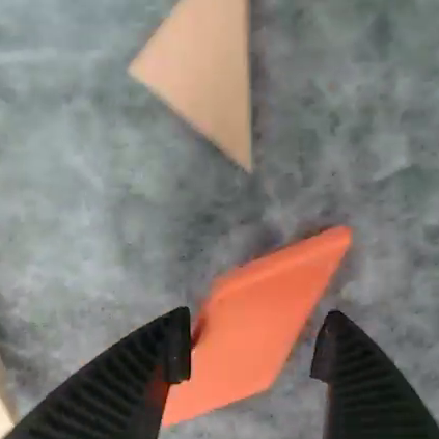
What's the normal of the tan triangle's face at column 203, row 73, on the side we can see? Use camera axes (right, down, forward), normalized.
[-0.05, 0.36, -0.93]
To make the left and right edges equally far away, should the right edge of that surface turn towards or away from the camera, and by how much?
Turn it away from the camera by 5°
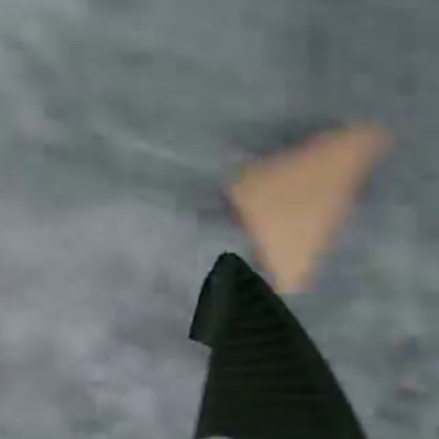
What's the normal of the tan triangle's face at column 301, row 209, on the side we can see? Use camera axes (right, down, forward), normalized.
[0.26, 0.37, -0.89]
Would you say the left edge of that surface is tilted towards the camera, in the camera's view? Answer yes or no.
Yes
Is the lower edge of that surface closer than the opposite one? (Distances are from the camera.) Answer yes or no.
No
